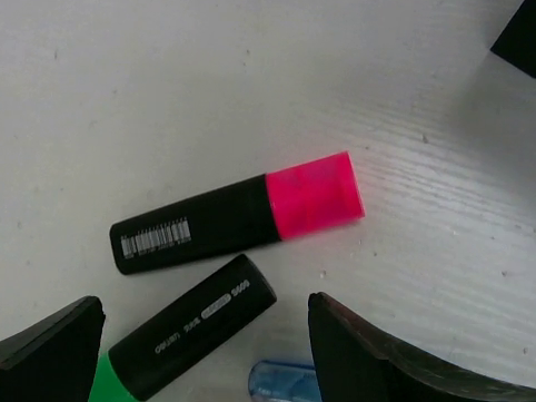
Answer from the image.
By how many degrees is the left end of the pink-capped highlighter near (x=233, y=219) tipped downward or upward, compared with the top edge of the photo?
Down by 16°
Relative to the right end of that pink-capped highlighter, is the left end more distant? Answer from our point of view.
Yes
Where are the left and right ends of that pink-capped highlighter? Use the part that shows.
(x=113, y=254) and (x=357, y=183)
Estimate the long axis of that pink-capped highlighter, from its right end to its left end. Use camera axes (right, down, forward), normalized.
[-0.94, 0.28, 0.19]
